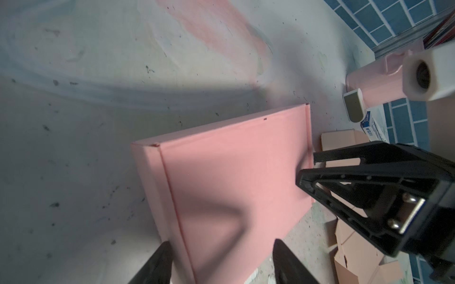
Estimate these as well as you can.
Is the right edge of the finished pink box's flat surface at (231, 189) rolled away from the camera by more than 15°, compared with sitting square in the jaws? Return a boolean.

true

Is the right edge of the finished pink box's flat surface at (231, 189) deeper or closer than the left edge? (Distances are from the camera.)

deeper

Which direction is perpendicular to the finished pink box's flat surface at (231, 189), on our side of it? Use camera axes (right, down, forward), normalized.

(0.65, -0.02, -0.76)

